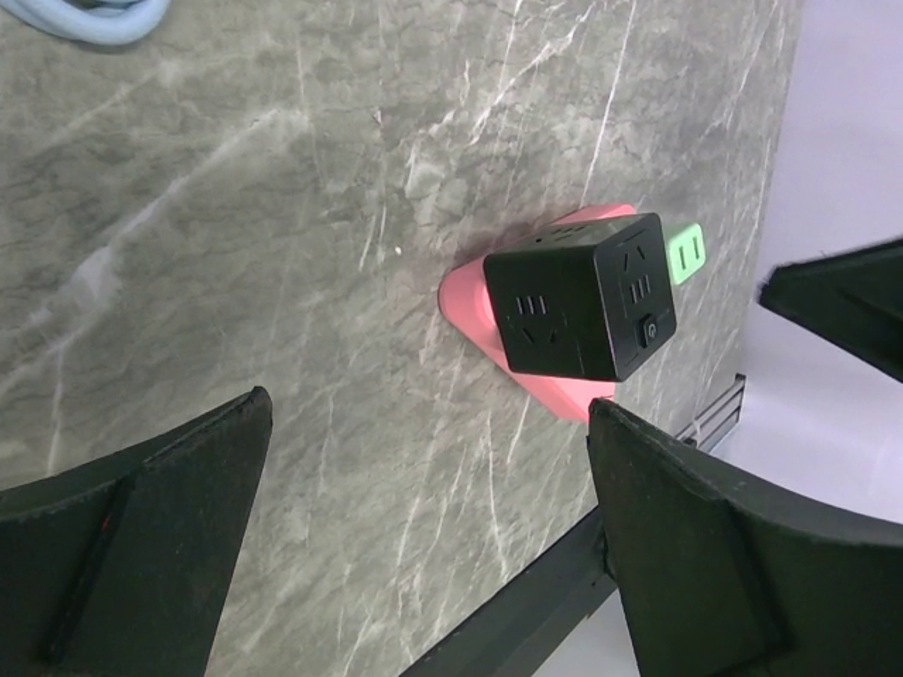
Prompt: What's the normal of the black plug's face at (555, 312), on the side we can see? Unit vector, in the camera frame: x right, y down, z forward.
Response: (-0.65, 0.39, -0.65)

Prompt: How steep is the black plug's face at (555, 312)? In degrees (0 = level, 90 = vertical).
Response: 88 deg

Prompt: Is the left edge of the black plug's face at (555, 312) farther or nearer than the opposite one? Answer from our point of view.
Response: farther

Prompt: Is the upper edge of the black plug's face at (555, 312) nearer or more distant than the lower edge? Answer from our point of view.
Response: nearer

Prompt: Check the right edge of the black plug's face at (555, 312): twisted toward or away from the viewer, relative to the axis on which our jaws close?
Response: toward the viewer

